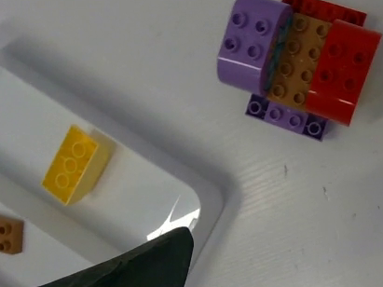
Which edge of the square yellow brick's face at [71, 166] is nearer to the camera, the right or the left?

Right.

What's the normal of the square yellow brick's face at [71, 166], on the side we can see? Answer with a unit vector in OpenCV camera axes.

x=-0.44, y=-0.02, z=-0.90

